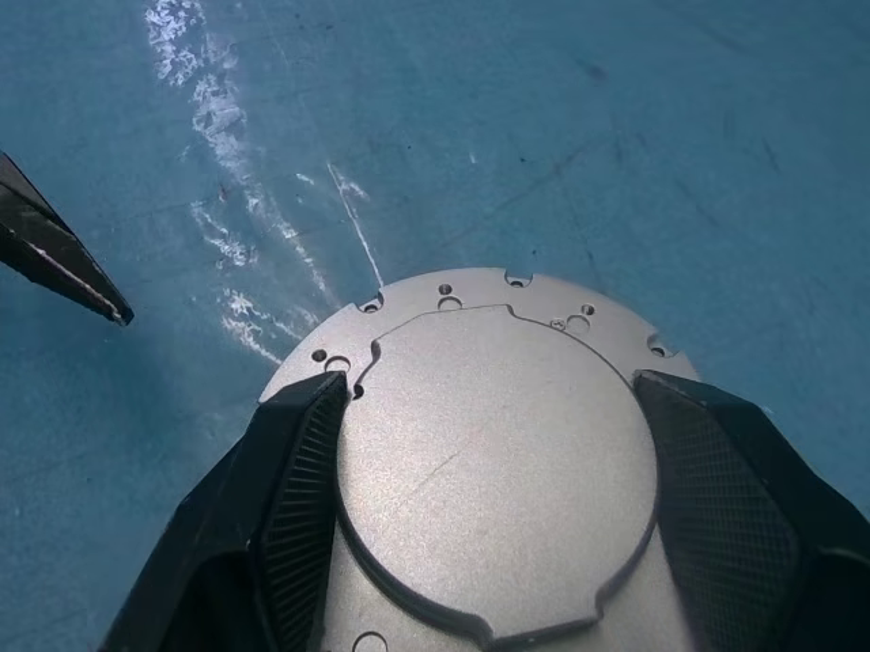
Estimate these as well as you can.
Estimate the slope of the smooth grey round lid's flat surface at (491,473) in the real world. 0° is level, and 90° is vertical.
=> 12 deg
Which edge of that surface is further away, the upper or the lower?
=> Upper
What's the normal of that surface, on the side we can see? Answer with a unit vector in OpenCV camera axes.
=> (0.00, -0.63, -0.78)
